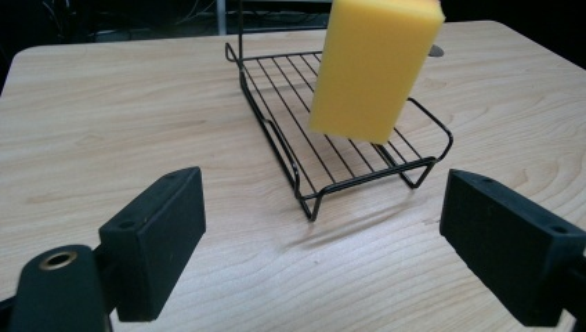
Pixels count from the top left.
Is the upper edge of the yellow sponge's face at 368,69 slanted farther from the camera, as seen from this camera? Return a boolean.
false
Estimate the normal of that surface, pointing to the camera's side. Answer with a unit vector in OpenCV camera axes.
(-0.13, 0.71, -0.69)
